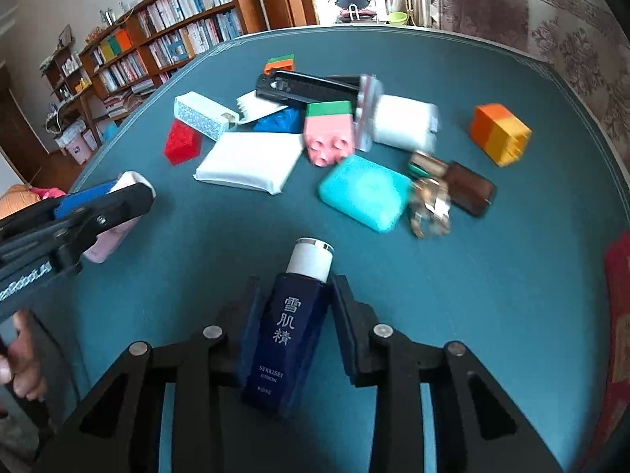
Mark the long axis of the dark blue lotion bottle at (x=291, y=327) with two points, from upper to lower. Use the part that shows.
(x=315, y=239) and (x=266, y=412)
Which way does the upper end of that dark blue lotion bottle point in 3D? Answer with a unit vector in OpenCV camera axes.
(0.23, -0.89, 0.40)
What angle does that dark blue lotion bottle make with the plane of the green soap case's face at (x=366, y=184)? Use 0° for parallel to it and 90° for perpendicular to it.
0°
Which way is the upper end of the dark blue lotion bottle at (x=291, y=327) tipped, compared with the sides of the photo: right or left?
right
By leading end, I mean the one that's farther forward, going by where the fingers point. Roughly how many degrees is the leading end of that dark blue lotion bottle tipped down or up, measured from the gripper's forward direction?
48° up
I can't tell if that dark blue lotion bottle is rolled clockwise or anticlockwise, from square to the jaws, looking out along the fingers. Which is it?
clockwise
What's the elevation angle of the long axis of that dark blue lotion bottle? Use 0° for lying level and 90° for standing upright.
3°
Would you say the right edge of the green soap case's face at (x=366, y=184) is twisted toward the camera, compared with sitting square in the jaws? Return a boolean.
true
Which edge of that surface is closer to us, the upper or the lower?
the lower edge
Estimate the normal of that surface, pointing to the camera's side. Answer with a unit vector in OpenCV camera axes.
(-0.17, -0.44, -0.88)
